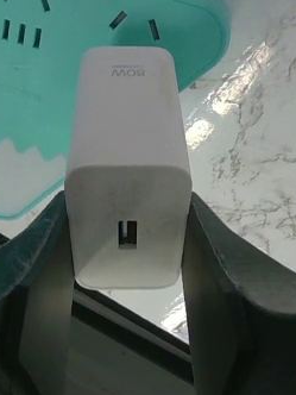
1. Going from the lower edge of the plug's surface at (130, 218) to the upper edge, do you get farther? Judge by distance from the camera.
no
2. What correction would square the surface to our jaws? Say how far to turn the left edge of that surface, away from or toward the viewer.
turn it toward the viewer by 1°
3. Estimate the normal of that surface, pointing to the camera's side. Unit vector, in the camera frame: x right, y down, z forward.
x=0.02, y=0.59, z=-0.81
